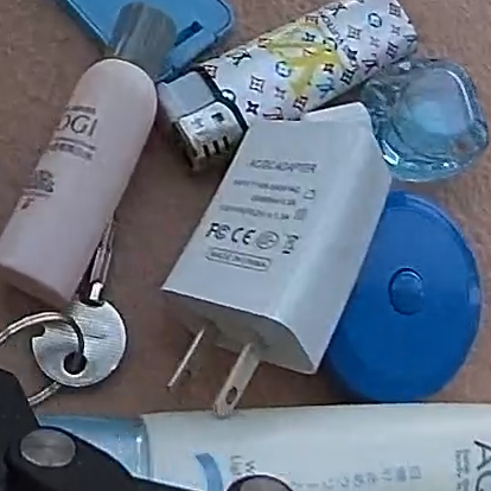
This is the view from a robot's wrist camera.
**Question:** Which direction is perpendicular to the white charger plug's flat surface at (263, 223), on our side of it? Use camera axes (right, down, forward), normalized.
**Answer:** [-0.39, -0.56, -0.73]

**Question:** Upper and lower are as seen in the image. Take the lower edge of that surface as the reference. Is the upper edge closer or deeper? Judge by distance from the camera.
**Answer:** Deeper.

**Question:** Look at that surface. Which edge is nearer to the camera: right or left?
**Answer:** Right.

